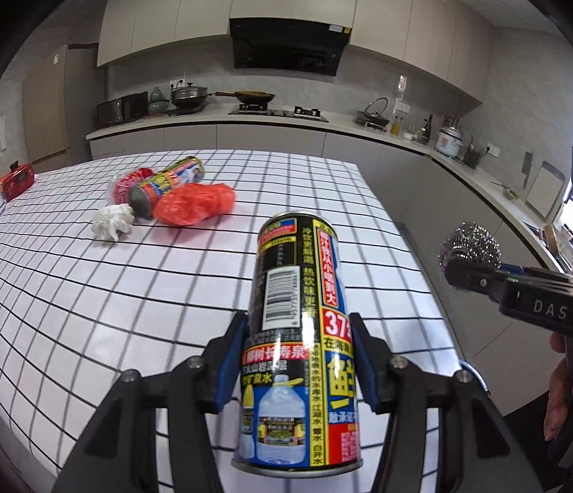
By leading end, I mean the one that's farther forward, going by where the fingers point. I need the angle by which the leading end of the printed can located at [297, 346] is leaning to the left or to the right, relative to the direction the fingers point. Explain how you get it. Ends: upper [297, 212]; lower [297, 477]
Axis, lower to upper (right, down, forward): [0.03, -0.73, 0.68]
Fingers: [0.02, -0.21, 0.98]
Result: Right by 1°.
